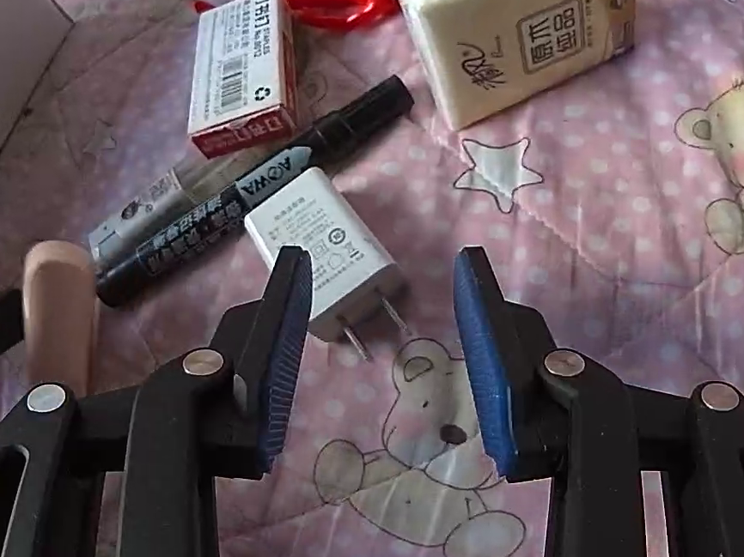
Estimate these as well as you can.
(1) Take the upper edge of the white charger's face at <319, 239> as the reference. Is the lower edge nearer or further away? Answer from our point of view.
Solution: nearer
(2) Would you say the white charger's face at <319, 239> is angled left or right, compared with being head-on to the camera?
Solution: left
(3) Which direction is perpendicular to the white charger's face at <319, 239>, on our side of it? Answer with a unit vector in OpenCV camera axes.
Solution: x=-0.28, y=-0.32, z=-0.90
